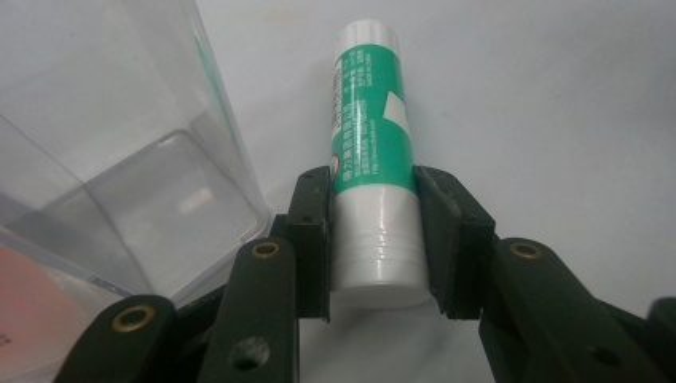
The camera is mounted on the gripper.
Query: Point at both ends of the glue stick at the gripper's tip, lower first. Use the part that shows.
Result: (378, 308) and (365, 20)
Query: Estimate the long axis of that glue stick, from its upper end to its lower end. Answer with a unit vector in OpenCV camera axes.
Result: [-0.01, 0.86, -0.51]
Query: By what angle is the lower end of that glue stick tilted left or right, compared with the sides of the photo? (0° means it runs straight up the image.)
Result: Right by 3 degrees
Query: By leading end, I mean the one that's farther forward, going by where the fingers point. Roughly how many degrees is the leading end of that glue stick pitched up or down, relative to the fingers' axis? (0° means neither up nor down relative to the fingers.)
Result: Up by 42 degrees
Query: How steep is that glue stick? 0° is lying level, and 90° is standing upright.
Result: 0 degrees
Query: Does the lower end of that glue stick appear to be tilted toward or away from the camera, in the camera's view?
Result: Toward the camera
